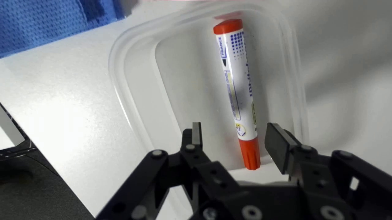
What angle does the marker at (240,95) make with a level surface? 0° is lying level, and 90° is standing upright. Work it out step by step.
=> Ends: lower (254,170); upper (226,19)
Axis, upper to lower (right, down, forward): [0.25, 0.86, 0.44]
Up: [-0.07, 0.44, -0.89]
Result: 1°.
